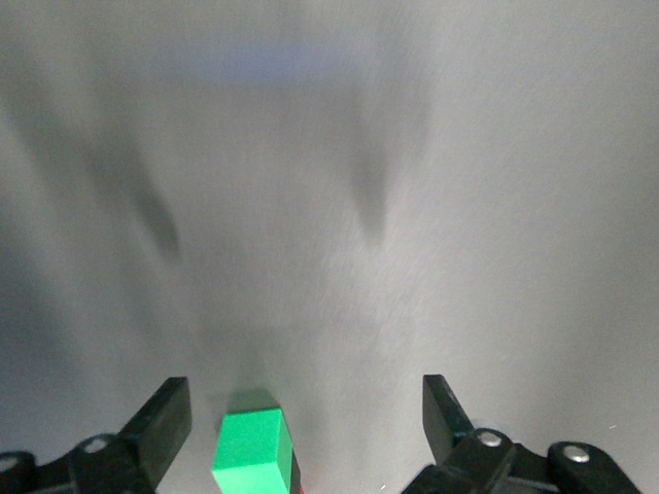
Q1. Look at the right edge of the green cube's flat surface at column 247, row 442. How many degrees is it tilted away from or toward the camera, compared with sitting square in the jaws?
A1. Toward by 5 degrees

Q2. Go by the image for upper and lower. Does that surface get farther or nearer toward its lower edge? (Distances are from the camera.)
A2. Nearer

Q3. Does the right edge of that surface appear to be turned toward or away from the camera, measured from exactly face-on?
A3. Toward

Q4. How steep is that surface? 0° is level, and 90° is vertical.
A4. 83 degrees

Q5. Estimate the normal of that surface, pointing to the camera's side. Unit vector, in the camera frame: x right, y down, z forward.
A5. x=-0.10, y=-0.92, z=-0.37

